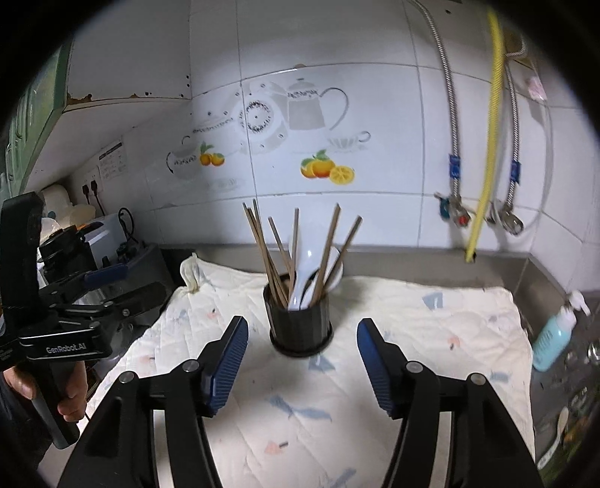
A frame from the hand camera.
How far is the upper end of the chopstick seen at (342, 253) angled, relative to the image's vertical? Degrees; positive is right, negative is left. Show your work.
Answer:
Ends: upper (360, 216); lower (324, 289)
Result: 26
